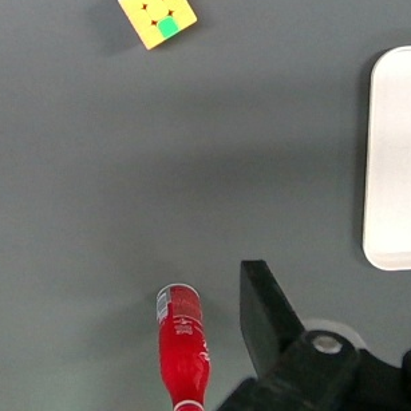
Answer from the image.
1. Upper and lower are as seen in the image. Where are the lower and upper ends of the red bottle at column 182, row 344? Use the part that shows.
column 187, row 410 and column 177, row 284
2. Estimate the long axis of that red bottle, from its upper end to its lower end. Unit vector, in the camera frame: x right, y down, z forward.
[0.10, 0.44, -0.89]
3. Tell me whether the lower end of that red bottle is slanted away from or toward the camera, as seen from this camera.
Toward.
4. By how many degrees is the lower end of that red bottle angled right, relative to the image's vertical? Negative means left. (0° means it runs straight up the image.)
5
